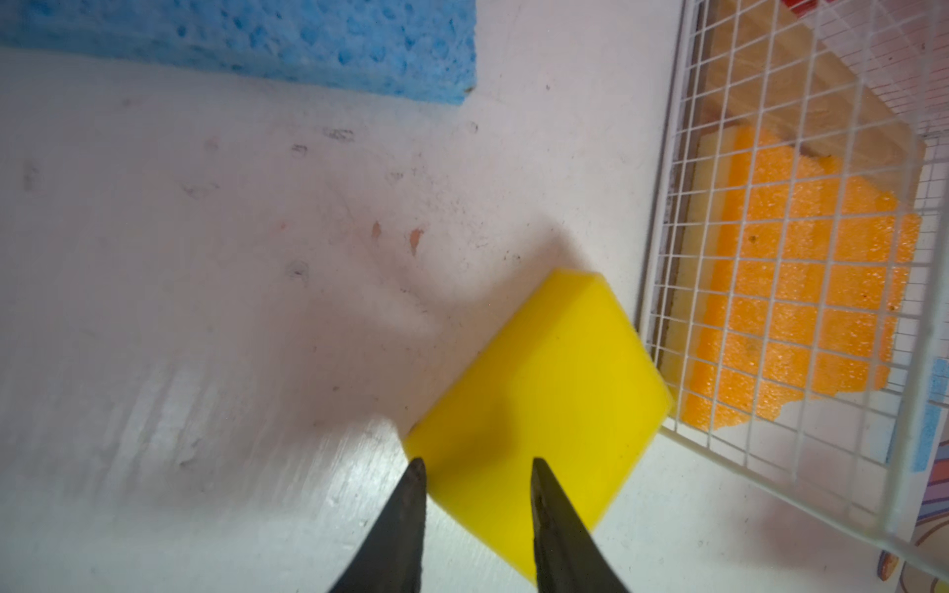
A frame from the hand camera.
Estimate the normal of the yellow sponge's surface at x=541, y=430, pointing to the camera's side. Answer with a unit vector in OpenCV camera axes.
(0.36, 0.12, -0.93)
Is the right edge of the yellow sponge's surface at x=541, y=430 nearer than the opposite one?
no
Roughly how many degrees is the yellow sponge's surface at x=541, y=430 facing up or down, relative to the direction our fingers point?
up by 20°
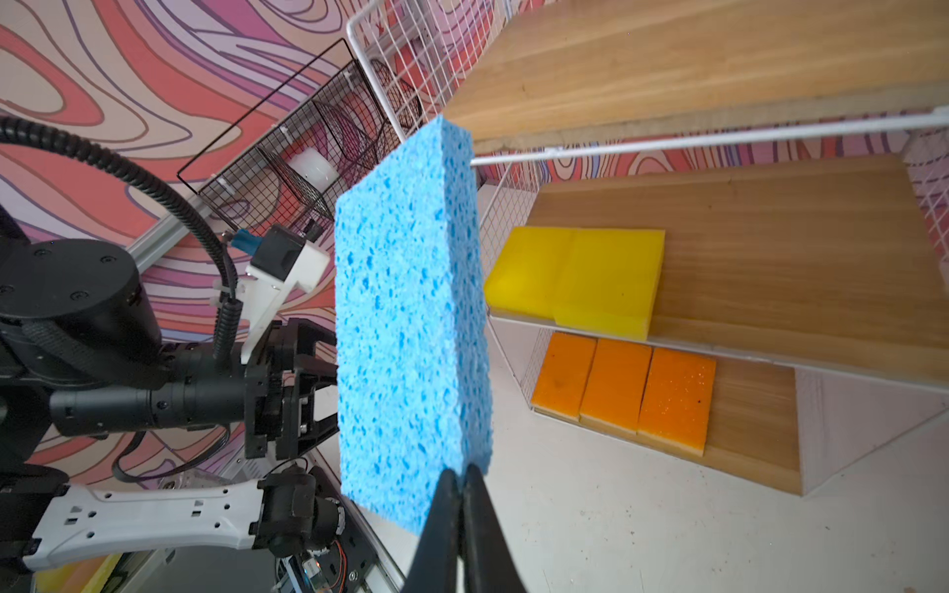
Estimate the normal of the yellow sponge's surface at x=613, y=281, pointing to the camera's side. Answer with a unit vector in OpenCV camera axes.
(-0.36, -0.60, -0.72)
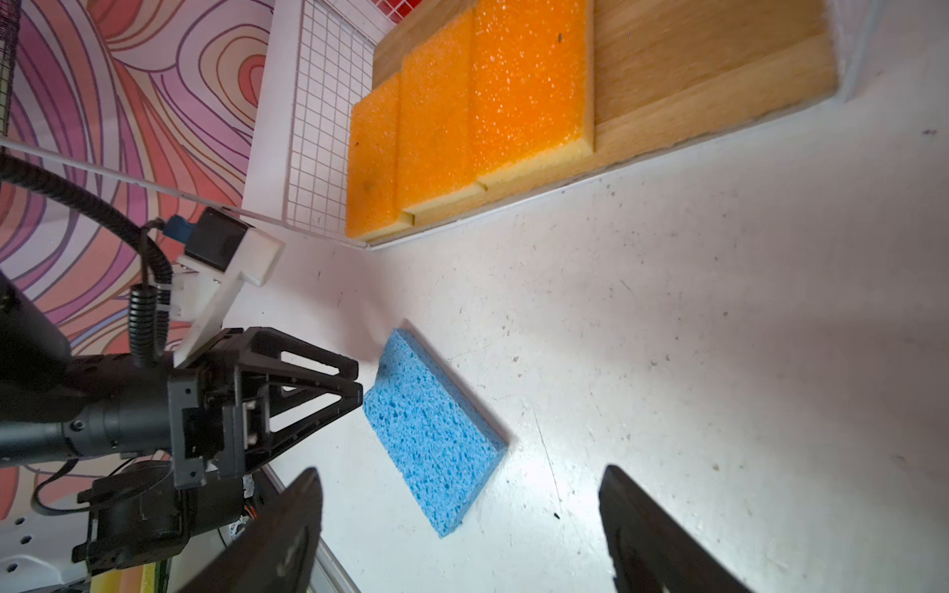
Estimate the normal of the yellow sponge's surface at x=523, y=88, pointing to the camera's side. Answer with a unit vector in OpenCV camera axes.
(-0.62, -0.11, -0.78)
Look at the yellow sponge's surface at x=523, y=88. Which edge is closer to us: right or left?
right
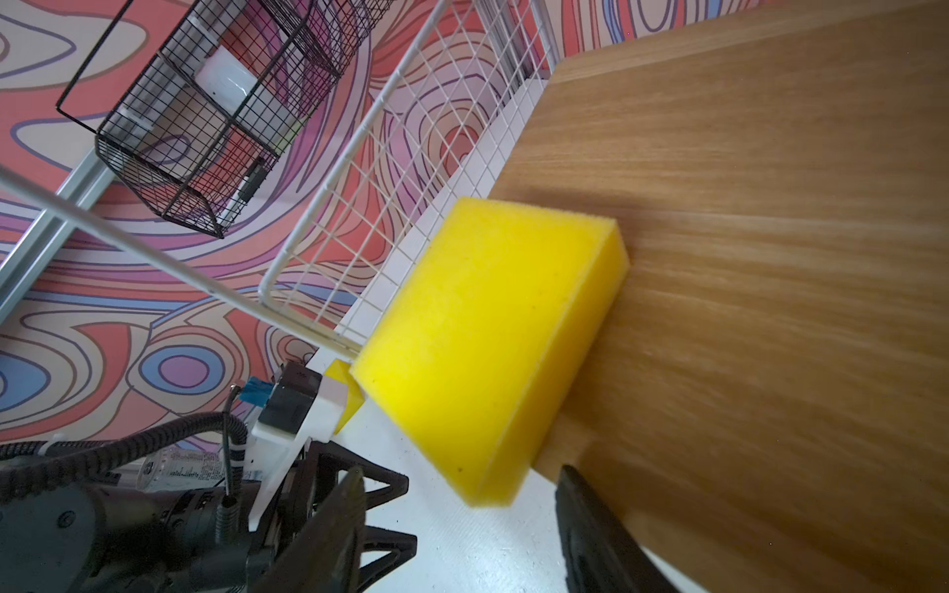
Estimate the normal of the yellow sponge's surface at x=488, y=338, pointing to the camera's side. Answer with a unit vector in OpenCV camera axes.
(-0.52, -0.44, -0.73)
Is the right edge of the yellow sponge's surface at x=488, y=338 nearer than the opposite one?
yes
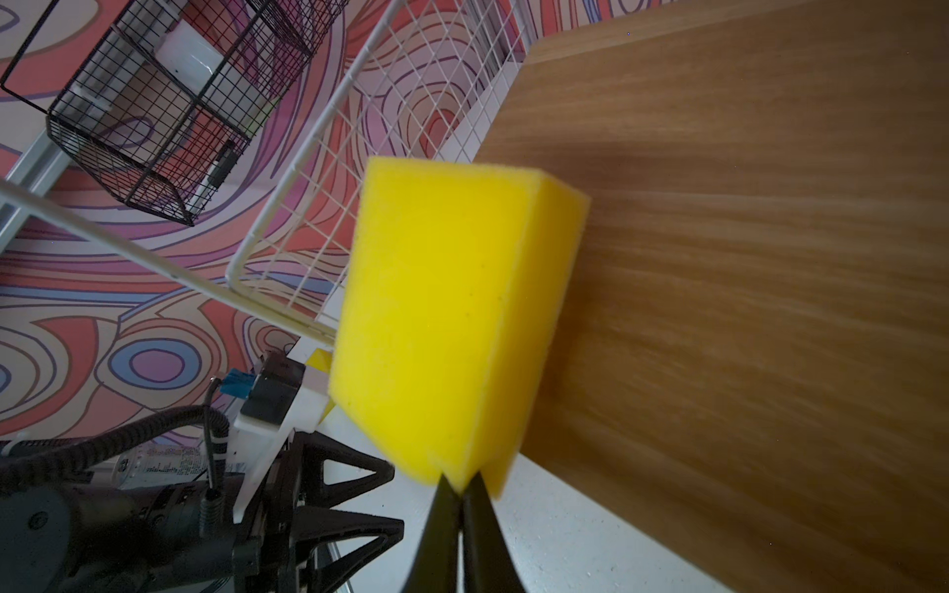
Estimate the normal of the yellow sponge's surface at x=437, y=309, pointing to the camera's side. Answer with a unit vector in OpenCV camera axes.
(-0.53, -0.04, -0.85)
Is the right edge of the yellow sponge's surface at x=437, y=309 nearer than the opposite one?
yes
